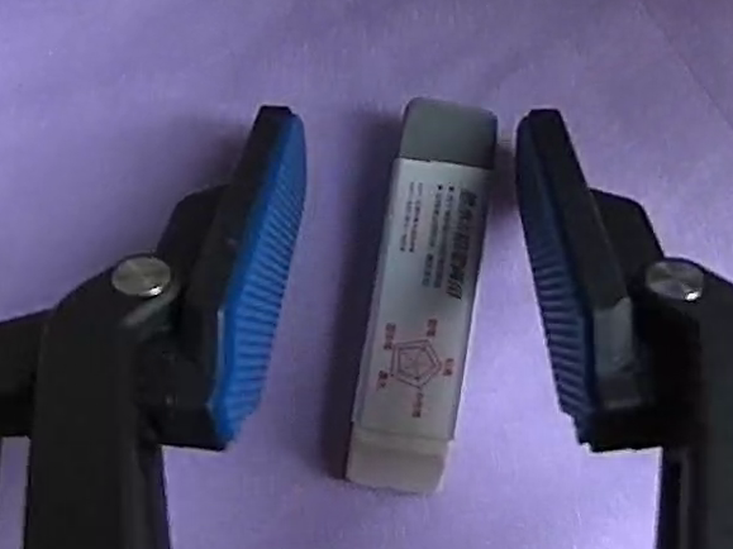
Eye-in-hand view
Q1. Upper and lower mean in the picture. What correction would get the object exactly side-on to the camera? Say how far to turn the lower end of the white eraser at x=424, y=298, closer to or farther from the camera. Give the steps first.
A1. Ends: lower x=391, y=491; upper x=455, y=103
Axis, upper to lower (right, down, forward): (-0.17, 0.98, -0.05)
Result: Turn it 2° farther from the camera

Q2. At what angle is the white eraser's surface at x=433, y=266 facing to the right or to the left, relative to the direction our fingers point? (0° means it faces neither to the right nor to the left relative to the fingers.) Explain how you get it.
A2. Normal (right, down, forward): (-0.03, -0.08, -1.00)
Fingers: (0.05, -0.65, 0.76)
Result: 2° right

